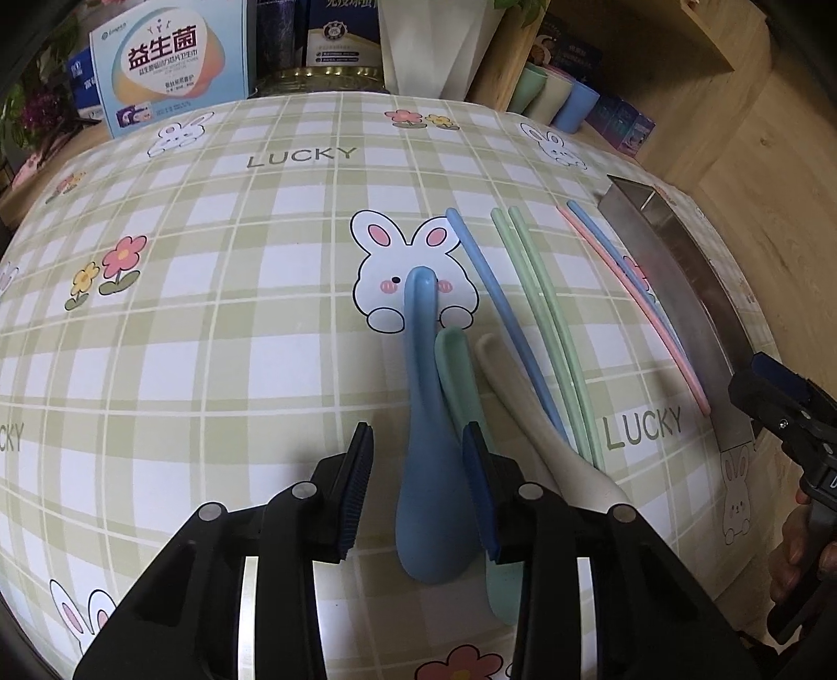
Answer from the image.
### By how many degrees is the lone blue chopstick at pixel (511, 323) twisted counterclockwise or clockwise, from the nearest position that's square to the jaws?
CCW by 23°

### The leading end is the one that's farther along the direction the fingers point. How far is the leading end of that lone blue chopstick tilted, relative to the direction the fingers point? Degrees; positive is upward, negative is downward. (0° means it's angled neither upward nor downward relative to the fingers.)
52

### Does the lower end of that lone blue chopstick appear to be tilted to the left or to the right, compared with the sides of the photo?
Right

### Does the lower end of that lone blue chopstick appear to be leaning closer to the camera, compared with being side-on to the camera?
Yep

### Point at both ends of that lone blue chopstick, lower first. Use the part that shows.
(564, 443) and (449, 208)

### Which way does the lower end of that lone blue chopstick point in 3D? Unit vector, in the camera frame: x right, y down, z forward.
(0.32, 0.87, -0.38)

